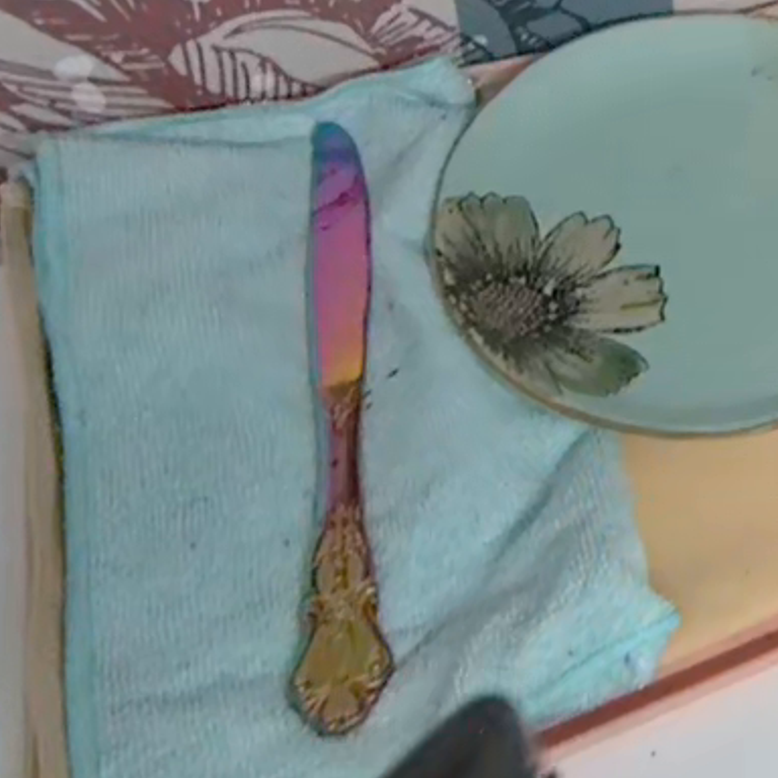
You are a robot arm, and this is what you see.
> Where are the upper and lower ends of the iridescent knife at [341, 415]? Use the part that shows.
[338, 121] and [344, 734]
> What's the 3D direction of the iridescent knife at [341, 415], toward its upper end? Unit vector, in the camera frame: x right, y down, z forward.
[-0.08, -0.81, 0.59]
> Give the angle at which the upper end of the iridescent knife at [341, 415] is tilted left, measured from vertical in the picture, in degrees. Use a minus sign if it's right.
1
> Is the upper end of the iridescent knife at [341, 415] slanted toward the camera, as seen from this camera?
no
